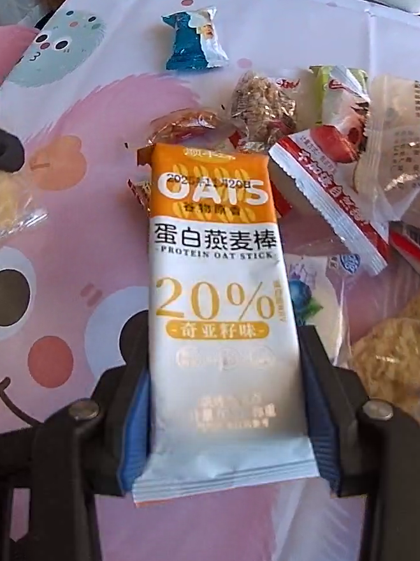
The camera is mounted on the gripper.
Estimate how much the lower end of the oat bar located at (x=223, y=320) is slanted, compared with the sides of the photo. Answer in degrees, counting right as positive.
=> 5
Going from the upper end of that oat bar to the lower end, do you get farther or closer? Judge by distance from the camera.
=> closer
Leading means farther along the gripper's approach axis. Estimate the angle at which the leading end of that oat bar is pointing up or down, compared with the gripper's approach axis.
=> up by 44 degrees
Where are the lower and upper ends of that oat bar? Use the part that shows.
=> (x=241, y=500) and (x=208, y=138)
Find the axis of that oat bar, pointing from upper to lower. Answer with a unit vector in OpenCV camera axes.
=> x=0.07, y=0.91, z=-0.41
